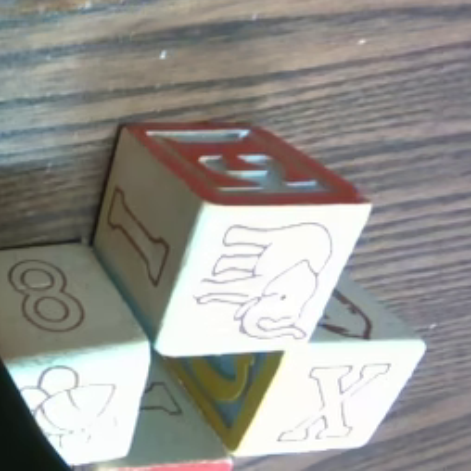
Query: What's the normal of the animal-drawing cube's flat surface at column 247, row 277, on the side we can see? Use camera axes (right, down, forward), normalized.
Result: x=0.51, y=0.56, z=-0.65
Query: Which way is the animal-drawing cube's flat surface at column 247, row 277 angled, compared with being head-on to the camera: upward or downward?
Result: down
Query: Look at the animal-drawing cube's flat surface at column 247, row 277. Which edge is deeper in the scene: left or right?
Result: right
